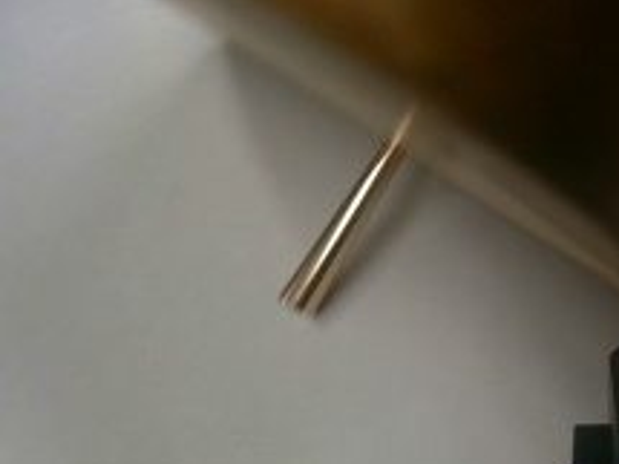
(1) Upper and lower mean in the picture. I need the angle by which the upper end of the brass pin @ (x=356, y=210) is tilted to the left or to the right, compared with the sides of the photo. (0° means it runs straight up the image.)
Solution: right by 31 degrees
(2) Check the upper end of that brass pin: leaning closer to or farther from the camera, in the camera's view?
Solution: farther
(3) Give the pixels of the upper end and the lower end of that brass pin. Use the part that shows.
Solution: (x=417, y=110) and (x=296, y=310)
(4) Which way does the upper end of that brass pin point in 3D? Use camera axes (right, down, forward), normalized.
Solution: [0.49, -0.81, 0.33]
